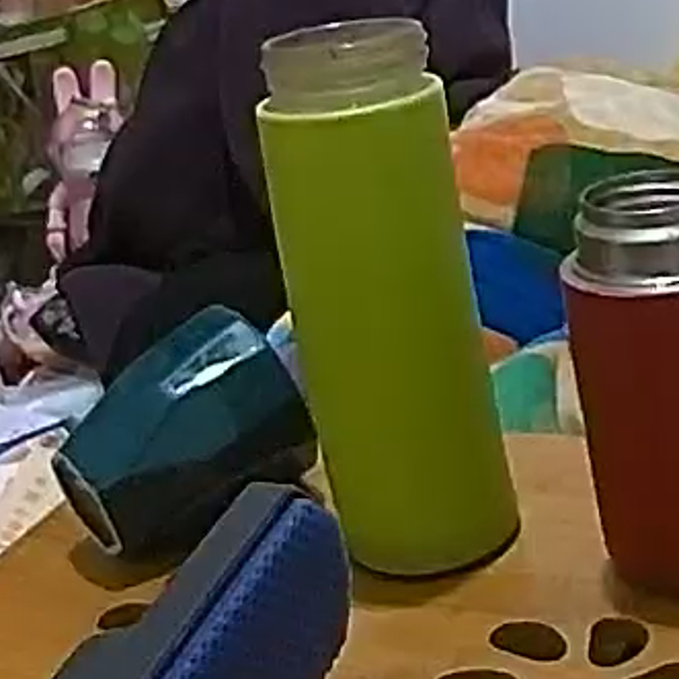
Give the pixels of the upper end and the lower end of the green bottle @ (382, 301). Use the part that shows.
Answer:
(334, 25) and (446, 573)
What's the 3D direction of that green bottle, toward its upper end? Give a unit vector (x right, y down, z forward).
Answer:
(-0.20, -0.92, -0.33)
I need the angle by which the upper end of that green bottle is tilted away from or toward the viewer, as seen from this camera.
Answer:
toward by 19°
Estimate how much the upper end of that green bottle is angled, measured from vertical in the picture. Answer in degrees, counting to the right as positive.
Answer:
-12
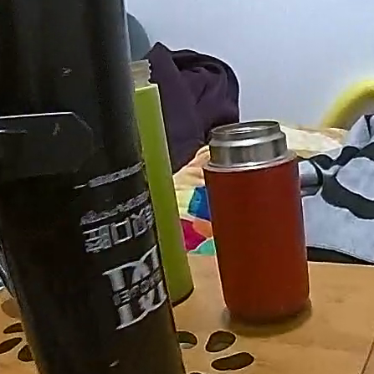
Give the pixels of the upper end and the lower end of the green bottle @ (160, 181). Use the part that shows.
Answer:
(142, 60) and (182, 302)
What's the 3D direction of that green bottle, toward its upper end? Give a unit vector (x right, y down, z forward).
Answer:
(-0.15, -0.96, -0.24)
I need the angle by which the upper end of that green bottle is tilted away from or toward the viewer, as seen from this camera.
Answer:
toward by 13°
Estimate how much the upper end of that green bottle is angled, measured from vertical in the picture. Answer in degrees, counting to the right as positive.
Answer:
-9
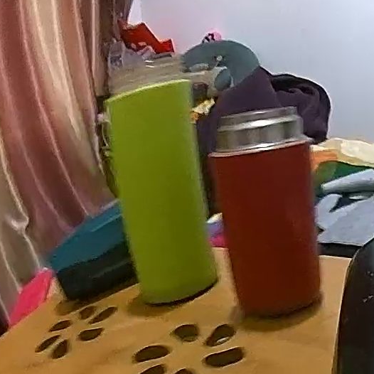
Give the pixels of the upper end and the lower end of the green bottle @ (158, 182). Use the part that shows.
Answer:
(147, 64) and (181, 300)
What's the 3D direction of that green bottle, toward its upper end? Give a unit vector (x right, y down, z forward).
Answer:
(-0.18, -0.97, -0.15)
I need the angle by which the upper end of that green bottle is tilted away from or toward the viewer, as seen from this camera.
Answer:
toward by 8°
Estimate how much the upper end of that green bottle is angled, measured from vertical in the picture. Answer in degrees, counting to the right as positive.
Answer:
-8
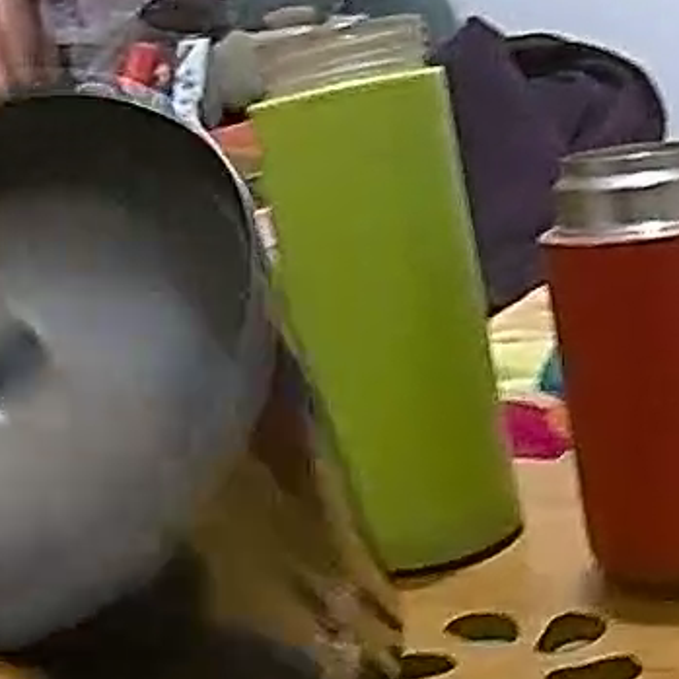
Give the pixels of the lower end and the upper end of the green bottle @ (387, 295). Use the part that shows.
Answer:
(441, 569) and (340, 24)
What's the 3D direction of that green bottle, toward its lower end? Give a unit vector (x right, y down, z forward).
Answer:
(0.21, 0.96, 0.17)
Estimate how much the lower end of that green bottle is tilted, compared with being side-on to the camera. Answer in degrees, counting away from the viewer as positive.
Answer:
9
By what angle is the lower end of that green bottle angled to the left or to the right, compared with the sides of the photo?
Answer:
right by 10°
